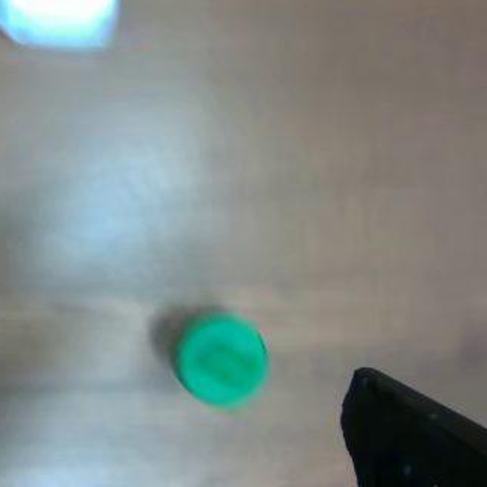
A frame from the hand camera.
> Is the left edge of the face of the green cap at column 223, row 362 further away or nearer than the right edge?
Nearer
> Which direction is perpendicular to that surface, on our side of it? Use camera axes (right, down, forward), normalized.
(0.37, -0.05, -0.93)
